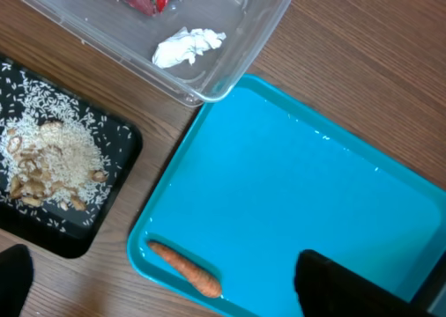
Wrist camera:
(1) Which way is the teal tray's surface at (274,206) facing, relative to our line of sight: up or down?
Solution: Down
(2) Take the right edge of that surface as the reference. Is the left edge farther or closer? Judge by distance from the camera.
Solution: Closer
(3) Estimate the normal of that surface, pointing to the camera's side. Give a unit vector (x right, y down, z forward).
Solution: [0.26, 0.14, -0.96]
